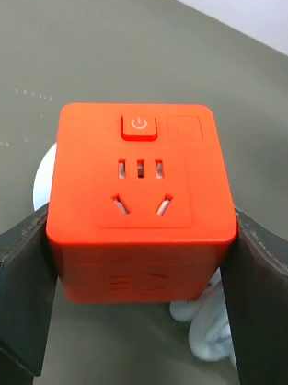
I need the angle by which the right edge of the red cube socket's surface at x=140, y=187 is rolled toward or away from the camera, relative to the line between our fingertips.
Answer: 5 degrees away
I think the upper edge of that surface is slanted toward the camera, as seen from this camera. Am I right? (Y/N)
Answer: N
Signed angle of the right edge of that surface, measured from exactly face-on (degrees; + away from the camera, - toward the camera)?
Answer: 5
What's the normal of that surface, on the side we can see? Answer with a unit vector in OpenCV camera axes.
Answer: (0.08, -0.49, -0.87)
